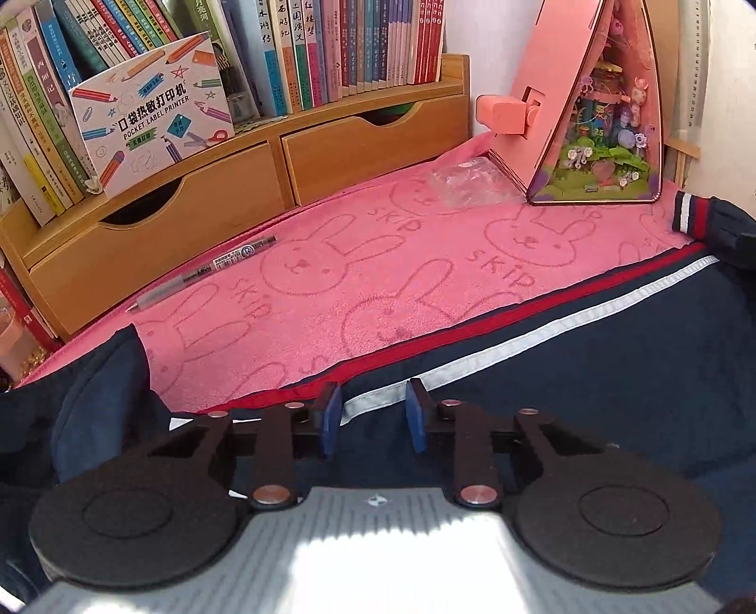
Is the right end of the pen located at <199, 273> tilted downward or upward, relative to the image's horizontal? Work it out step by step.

Ends: right <275, 238>; left <127, 311>
Result: upward

